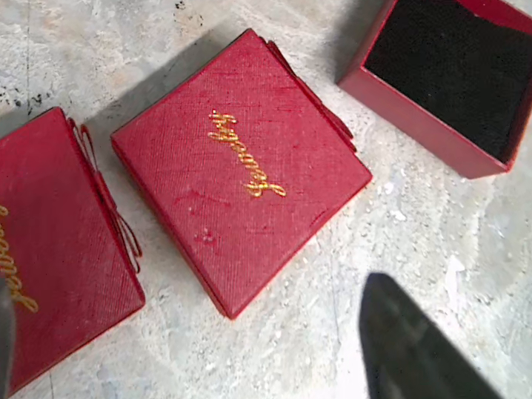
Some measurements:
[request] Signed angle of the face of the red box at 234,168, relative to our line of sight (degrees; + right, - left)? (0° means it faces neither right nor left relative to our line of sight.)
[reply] 10
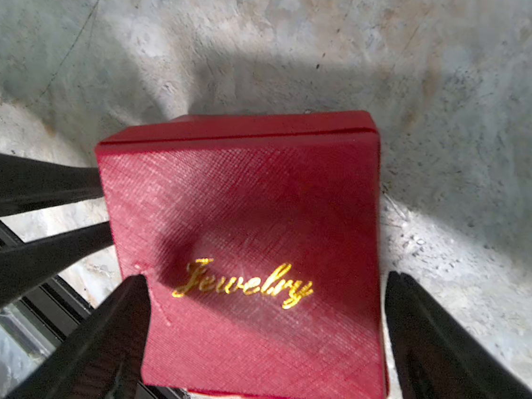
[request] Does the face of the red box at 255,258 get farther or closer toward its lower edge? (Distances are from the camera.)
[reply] farther
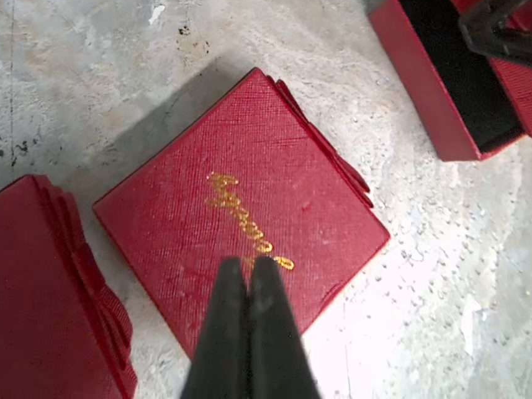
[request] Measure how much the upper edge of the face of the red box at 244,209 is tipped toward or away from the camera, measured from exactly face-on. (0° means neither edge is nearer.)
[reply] toward by 4°
